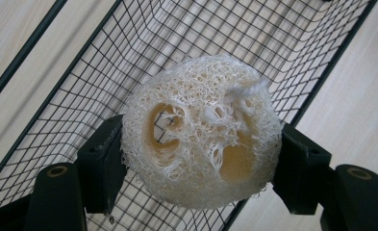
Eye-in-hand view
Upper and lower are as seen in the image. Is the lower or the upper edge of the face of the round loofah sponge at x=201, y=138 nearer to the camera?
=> Upper
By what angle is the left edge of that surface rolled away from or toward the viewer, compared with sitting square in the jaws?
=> Away by 5°
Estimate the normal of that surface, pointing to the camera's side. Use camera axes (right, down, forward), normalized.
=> (-0.02, 0.17, -0.98)
